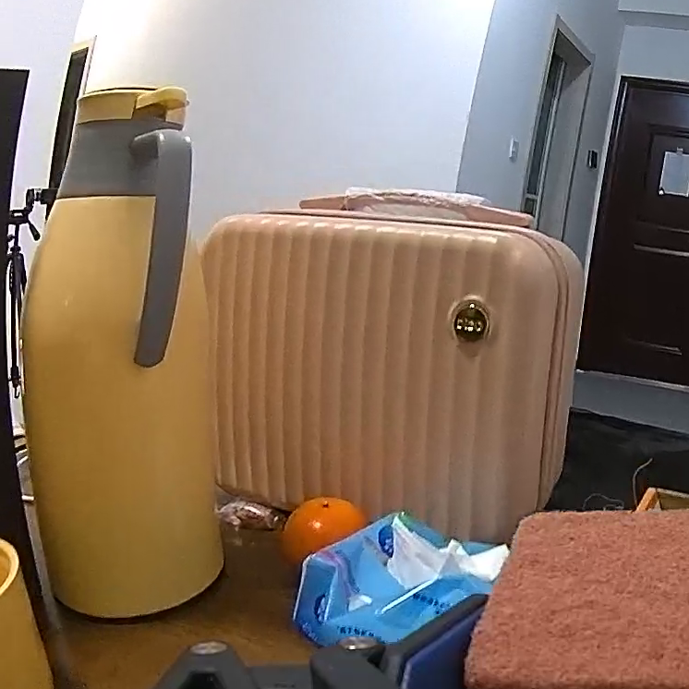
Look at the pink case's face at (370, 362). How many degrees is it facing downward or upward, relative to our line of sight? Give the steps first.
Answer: Normal (right, down, forward): [-0.51, 0.13, -0.85]
Result: down by 10 degrees
